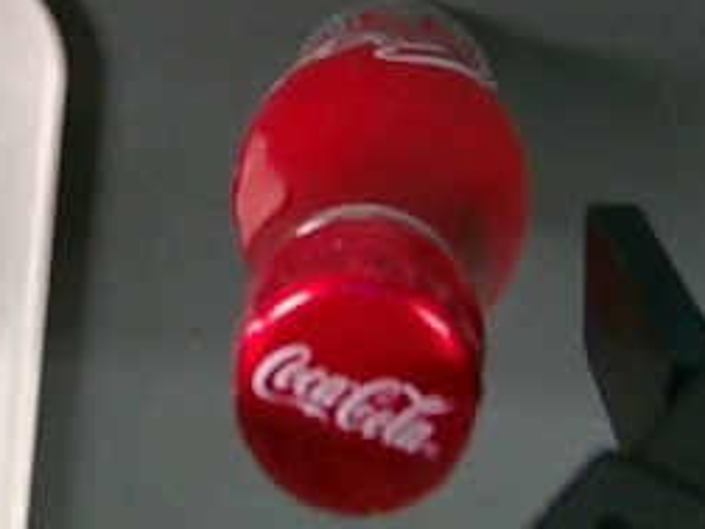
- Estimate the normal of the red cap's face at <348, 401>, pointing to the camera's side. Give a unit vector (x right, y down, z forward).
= (-0.04, 0.43, -0.90)
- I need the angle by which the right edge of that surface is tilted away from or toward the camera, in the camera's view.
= toward by 3°
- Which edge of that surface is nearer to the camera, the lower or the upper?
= upper
